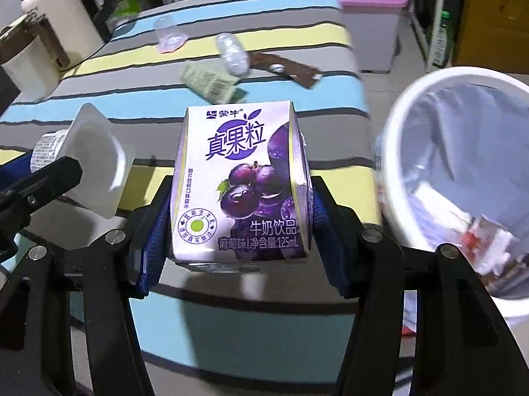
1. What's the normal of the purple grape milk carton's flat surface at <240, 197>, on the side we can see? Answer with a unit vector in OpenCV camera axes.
(-0.02, -0.32, -0.95)
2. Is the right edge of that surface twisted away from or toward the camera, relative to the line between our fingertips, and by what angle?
Toward by 6 deg.
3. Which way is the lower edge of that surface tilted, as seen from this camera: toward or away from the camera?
Toward.
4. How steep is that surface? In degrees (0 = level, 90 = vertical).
11 deg.
